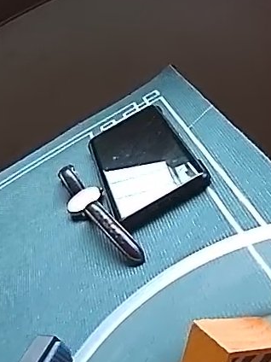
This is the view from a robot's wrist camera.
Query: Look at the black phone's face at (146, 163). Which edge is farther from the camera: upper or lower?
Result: Upper
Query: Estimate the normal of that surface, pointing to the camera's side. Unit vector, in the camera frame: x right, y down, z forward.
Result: (-0.46, -0.75, -0.48)
